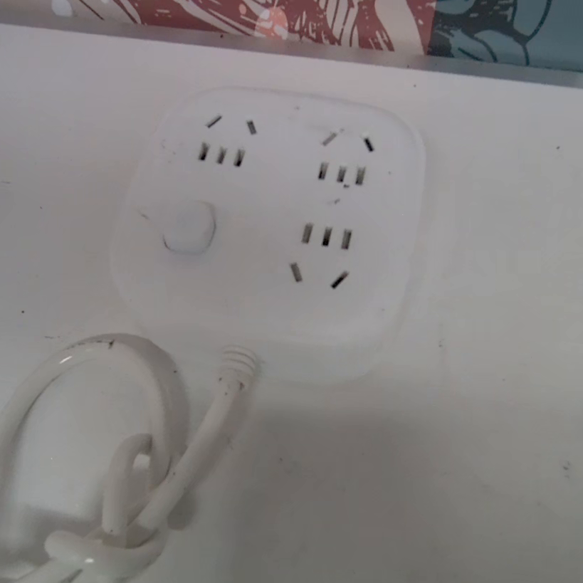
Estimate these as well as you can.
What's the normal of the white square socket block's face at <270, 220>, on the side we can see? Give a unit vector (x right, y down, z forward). [-0.06, -0.56, -0.82]
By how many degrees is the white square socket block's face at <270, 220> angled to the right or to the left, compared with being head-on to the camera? 7° left
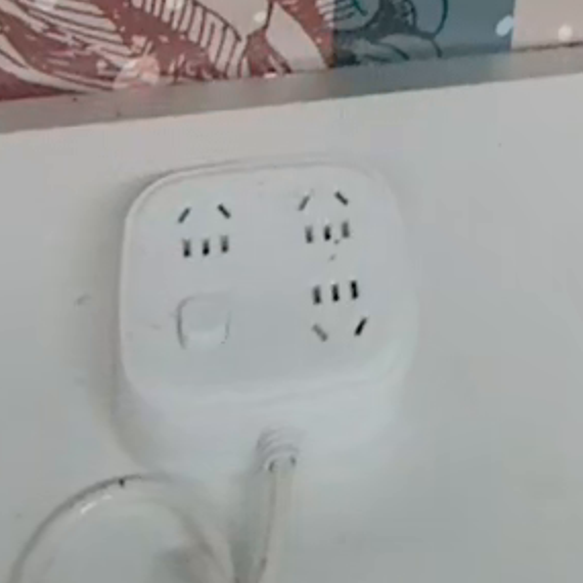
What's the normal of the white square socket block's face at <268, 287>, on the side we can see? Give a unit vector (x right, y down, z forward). [0.05, -0.66, -0.75]
